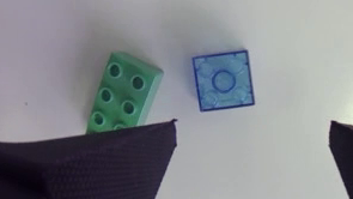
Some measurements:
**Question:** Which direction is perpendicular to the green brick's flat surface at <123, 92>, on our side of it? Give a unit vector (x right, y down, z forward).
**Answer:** x=-0.17, y=0.20, z=-0.96

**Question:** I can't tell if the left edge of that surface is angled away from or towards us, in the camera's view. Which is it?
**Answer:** away

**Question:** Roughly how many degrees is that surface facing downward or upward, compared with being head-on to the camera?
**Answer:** 11 deg down

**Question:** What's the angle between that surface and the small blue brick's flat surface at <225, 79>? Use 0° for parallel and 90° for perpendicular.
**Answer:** 2 deg

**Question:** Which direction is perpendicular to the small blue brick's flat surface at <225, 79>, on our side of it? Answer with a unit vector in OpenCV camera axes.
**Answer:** x=-0.20, y=0.17, z=-0.96

